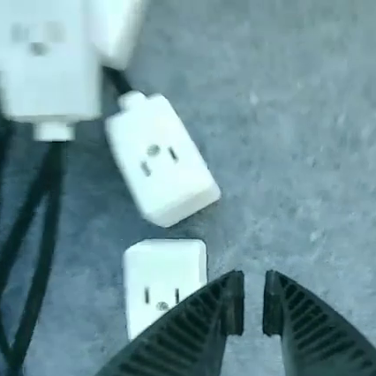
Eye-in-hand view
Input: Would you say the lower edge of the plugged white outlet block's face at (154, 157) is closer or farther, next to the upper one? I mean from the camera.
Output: closer
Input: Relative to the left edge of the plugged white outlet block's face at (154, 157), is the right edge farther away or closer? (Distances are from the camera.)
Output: closer
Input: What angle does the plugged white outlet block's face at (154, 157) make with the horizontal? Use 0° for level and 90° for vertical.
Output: 7 degrees
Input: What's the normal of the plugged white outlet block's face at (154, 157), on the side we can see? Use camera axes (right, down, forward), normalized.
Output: (-0.24, -0.25, -0.94)
